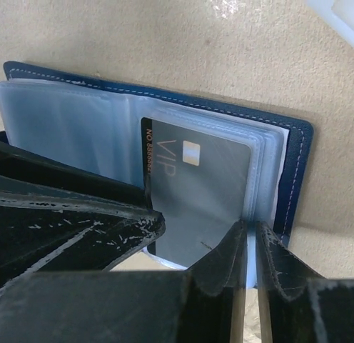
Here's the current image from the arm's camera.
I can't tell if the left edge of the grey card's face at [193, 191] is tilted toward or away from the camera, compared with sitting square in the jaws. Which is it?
Away
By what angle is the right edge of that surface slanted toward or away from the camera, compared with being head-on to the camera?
32 deg toward
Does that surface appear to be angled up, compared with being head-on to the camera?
No
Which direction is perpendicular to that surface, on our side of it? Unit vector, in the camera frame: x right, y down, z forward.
x=-0.52, y=0.39, z=-0.77
